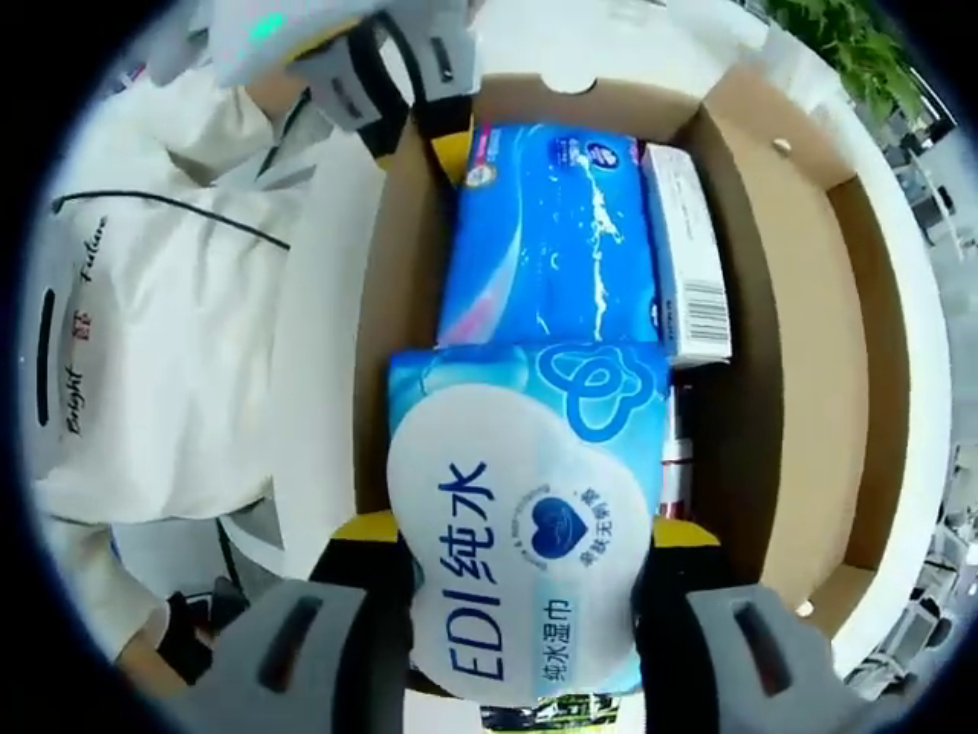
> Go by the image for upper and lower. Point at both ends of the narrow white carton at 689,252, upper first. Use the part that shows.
664,141 and 698,366
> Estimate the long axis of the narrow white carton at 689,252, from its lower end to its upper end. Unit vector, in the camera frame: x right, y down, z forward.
(0.05, -0.99, 0.10)
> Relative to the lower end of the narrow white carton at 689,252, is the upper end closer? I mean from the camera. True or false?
false
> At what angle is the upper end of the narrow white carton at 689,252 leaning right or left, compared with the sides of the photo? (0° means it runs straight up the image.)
left by 9 degrees
